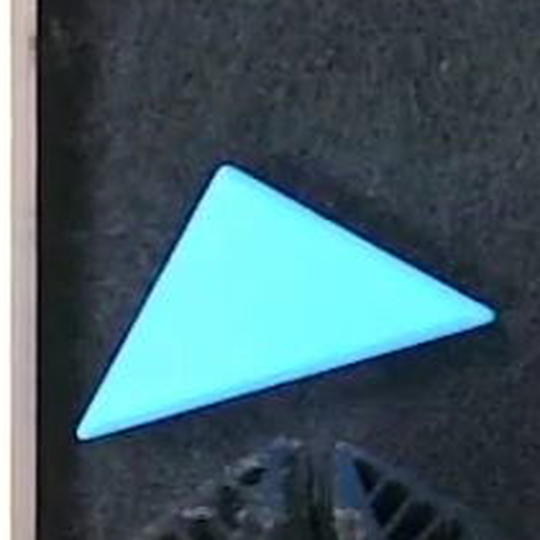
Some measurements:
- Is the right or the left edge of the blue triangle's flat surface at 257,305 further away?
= the left edge
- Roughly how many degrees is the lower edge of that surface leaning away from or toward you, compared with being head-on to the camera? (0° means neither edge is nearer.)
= 2 degrees away from me
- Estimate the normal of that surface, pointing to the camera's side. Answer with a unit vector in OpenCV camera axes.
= (-0.13, 0.00, -0.99)
